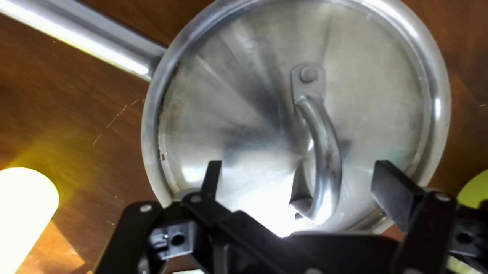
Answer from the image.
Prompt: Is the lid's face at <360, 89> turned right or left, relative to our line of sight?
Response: Right.

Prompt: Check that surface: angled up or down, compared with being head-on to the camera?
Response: Down.

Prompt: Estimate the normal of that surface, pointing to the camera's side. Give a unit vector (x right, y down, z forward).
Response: [0.10, 0.32, -0.94]

